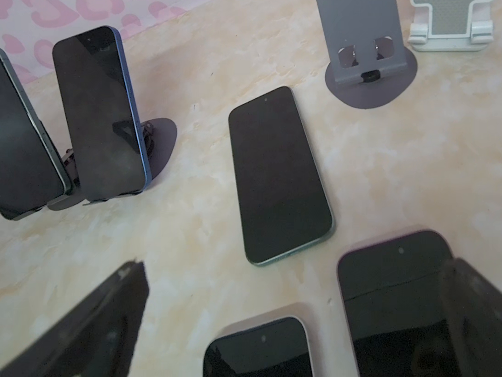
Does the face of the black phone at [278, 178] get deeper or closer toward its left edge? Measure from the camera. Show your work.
Normal (right, down, forward): x=-0.43, y=-0.40, z=-0.81
Result: Deeper.
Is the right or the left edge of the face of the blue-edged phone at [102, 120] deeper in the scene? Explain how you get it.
Normal (right, down, forward): x=-0.29, y=0.27, z=-0.92
Result: The left edge.
